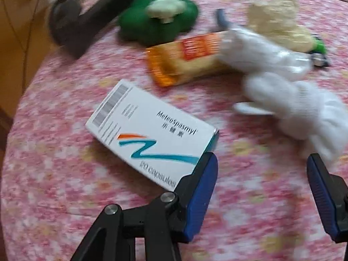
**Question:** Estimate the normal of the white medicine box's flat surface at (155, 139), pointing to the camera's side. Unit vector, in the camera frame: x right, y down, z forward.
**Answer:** [-0.20, -0.40, -0.90]

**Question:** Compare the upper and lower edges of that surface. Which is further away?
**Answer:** the upper edge

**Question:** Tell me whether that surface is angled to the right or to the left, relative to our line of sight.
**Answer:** to the left

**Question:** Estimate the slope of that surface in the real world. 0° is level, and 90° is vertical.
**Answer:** 3°

